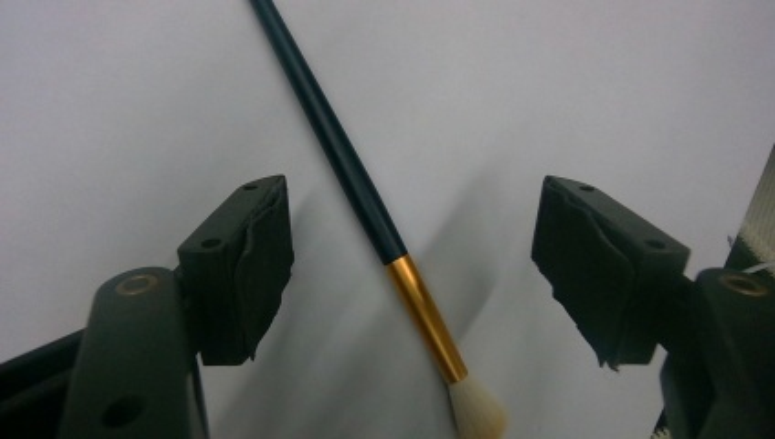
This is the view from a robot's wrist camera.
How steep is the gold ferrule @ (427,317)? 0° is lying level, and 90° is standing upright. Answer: 2°.
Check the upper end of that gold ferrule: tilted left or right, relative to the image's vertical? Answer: Left.
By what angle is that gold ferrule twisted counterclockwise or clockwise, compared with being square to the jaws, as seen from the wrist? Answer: Counterclockwise by 30°.
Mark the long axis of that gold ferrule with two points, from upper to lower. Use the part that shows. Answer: (396,260) and (460,380)
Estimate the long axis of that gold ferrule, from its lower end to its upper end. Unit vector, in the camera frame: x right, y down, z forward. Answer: (-0.47, -0.88, 0.04)
